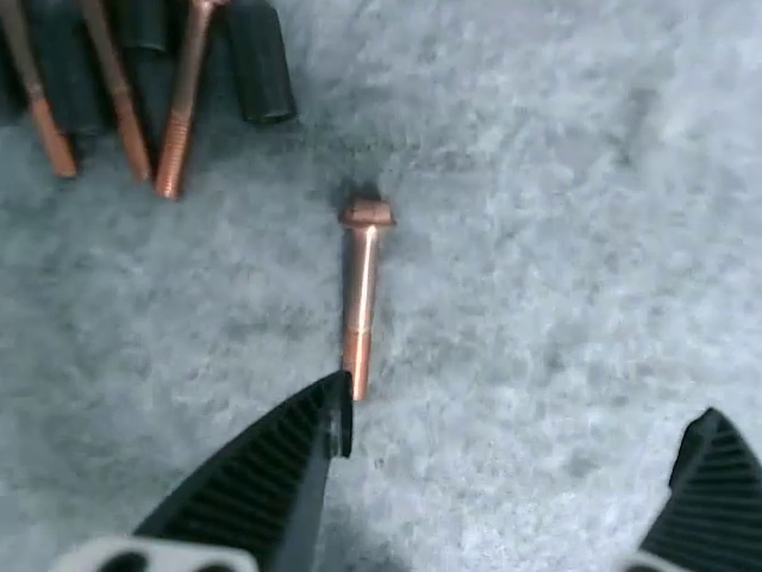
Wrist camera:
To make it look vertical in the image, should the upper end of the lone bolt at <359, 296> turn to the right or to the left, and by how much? Turn it 4 deg left
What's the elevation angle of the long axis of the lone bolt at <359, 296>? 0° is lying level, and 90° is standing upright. 4 deg
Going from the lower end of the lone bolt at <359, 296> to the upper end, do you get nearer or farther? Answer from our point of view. Nearer
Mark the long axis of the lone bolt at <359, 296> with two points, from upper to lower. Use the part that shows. <365, 195> and <353, 399>
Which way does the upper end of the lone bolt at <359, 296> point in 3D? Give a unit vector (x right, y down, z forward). [0.07, -0.97, -0.25]
